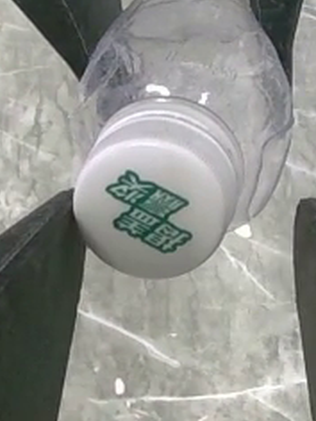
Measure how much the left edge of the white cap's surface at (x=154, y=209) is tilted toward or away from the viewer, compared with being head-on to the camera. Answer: away from the viewer by 11 degrees
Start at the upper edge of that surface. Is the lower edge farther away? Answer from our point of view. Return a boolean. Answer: true
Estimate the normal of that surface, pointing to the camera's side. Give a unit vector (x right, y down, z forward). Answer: [-0.16, 0.49, -0.86]
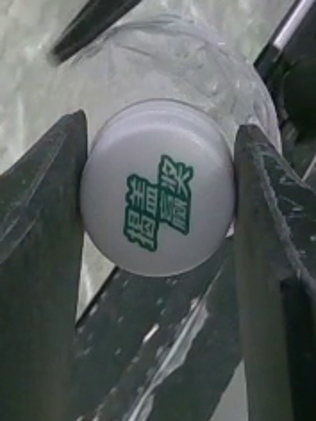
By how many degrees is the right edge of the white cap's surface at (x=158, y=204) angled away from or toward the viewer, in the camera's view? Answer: away from the viewer by 1 degree
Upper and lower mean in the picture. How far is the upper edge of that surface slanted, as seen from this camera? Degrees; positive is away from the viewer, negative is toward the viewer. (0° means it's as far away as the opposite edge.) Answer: -21
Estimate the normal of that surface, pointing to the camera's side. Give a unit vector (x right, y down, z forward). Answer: [0.01, 0.36, -0.93]
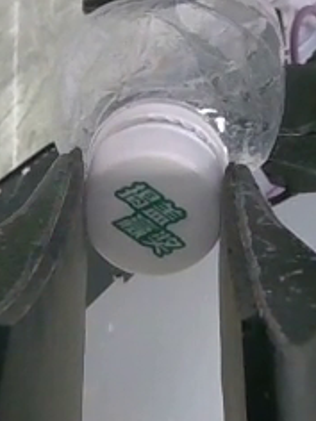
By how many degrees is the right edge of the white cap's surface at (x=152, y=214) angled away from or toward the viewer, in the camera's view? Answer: toward the viewer by 2 degrees
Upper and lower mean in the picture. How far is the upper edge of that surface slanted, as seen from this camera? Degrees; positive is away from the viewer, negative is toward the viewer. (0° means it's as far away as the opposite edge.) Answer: -26
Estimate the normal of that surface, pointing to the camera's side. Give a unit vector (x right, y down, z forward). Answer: [-0.02, 0.44, -0.90]
